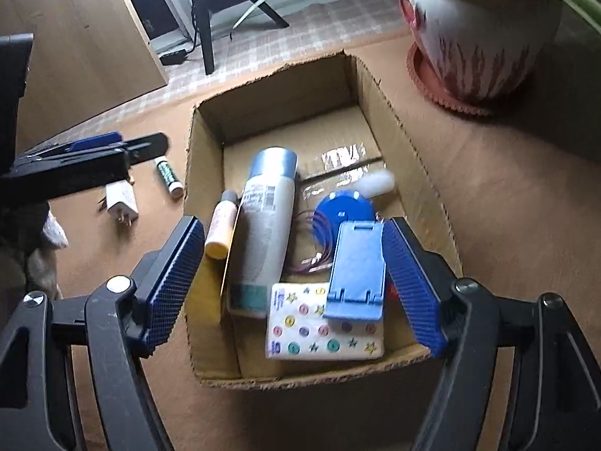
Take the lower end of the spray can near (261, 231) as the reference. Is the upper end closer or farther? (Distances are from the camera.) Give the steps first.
Ends: upper (277, 146); lower (246, 316)
Axis, lower to upper (right, down, forward): [0.12, -0.93, 0.34]
Result: Farther

